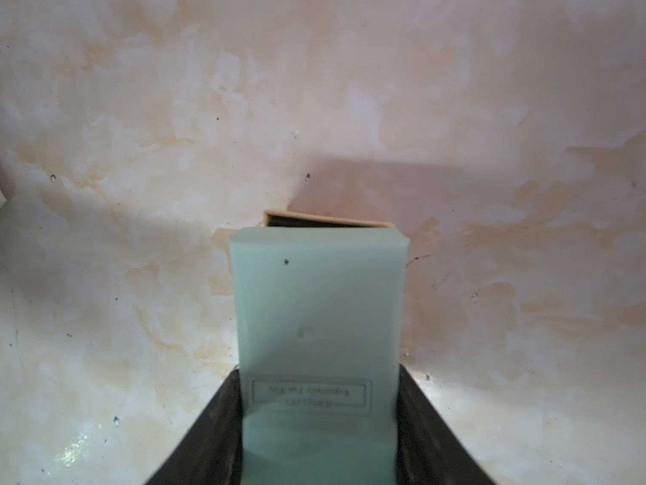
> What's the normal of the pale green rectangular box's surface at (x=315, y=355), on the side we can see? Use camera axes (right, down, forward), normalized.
x=-0.05, y=0.14, z=-0.99
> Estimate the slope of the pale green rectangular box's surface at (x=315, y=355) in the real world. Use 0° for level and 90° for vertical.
7°
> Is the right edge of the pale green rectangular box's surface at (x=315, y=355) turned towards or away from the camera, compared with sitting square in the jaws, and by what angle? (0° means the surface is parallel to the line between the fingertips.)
3° towards
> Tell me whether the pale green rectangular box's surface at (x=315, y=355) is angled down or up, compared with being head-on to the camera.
Down
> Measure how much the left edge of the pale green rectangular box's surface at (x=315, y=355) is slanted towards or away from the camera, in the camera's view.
5° away
